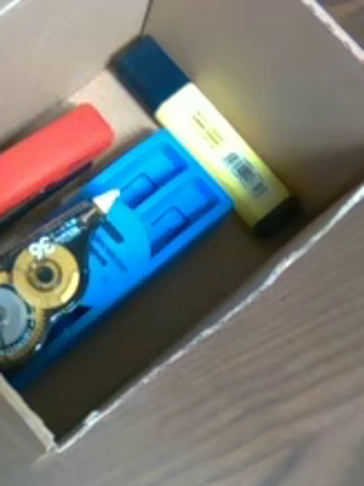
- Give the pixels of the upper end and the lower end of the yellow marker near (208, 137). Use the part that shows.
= (127, 50) and (287, 223)
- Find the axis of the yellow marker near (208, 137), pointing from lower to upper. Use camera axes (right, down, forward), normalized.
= [-0.66, -0.74, 0.12]
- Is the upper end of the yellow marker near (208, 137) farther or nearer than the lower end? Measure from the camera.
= Farther.
